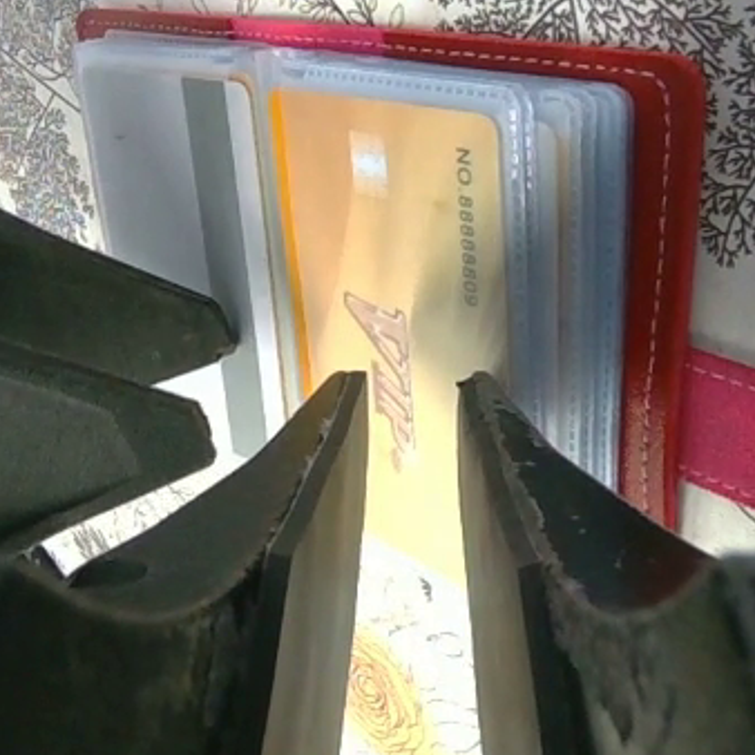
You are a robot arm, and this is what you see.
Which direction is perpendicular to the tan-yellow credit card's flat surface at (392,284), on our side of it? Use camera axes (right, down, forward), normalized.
x=-0.72, y=0.38, z=-0.58

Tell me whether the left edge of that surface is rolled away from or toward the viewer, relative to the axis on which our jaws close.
Away.

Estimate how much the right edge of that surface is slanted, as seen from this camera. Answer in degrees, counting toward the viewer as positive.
49

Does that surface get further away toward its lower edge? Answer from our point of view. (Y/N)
Y

